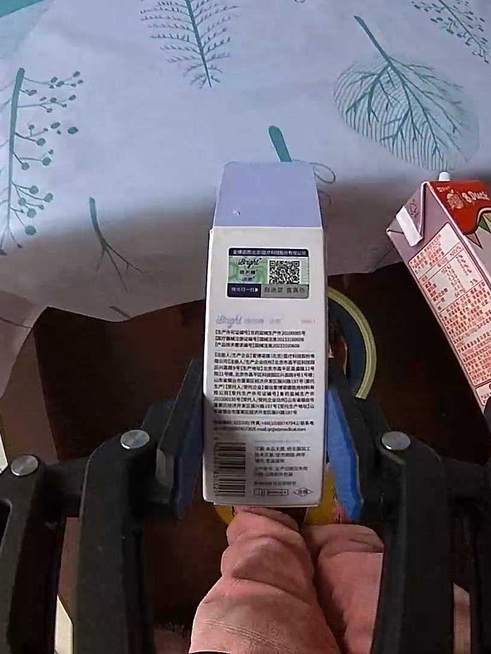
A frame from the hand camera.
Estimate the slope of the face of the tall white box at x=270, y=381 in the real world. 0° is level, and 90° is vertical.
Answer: 4 degrees.
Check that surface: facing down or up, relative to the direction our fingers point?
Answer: Up.
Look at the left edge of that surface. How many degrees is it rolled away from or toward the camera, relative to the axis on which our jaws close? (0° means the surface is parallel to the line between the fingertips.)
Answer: 0 degrees.
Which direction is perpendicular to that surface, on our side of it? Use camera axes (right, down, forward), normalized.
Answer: x=-0.03, y=-0.13, z=-0.99
